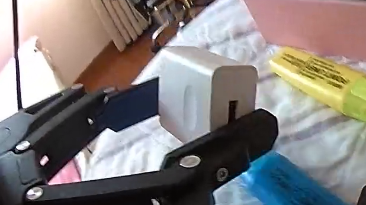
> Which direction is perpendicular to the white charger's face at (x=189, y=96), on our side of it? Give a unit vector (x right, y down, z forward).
[-0.87, 0.13, -0.47]
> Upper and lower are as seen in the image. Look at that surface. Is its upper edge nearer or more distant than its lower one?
nearer
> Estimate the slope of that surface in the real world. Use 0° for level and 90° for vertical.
49 deg
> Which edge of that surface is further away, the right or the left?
the left edge
